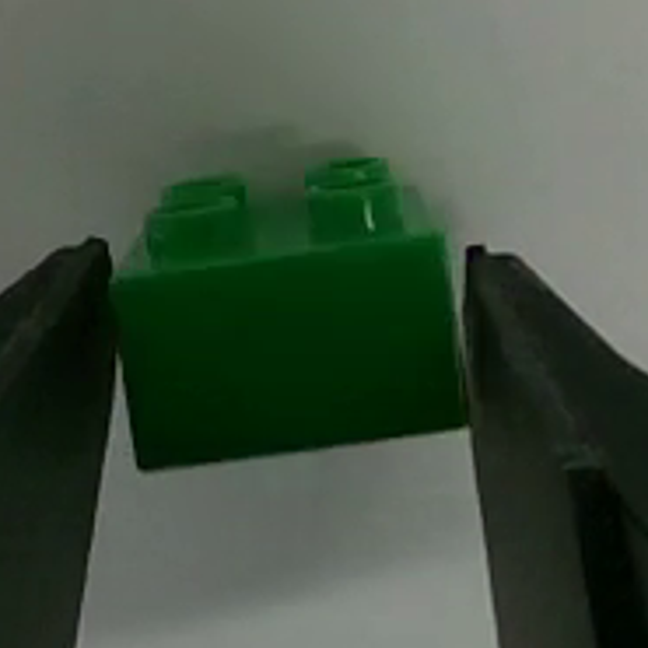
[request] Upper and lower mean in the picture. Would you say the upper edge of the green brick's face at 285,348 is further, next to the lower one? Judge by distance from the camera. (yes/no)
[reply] no
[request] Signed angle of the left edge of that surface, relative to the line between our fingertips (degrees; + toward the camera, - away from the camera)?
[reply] 2
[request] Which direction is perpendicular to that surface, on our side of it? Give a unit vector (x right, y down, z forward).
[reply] (0.03, 0.40, -0.92)
